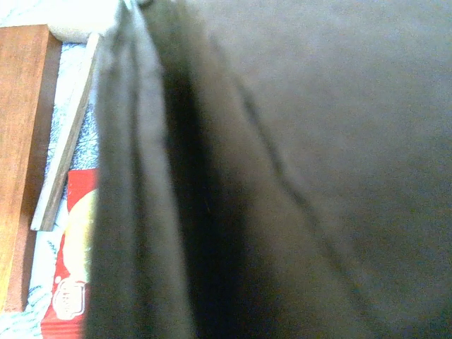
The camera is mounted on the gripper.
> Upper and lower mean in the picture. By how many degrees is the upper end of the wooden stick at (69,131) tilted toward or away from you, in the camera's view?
away by 22°
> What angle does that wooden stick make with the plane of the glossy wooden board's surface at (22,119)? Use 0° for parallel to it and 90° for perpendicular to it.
2°
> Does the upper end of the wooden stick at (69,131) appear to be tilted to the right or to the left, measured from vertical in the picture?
right
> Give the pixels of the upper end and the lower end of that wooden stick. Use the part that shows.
(98,34) and (41,230)
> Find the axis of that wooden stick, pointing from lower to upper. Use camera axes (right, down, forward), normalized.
(0.09, -0.95, 0.31)
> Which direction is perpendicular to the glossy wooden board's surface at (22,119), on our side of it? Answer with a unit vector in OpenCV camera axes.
(0.00, -0.34, -0.94)
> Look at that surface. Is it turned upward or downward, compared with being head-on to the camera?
up
